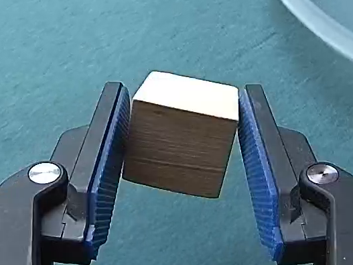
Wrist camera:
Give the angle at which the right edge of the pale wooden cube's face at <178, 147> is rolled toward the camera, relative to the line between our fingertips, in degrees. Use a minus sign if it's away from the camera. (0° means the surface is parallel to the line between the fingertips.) 8
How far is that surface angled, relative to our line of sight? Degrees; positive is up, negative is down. -32
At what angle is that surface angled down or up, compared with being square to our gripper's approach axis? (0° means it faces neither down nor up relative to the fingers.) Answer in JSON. {"direction": "up", "degrees": 6}
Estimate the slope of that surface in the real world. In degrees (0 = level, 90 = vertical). 55 deg.
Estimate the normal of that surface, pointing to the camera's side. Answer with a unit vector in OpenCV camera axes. (-0.14, 0.49, -0.86)
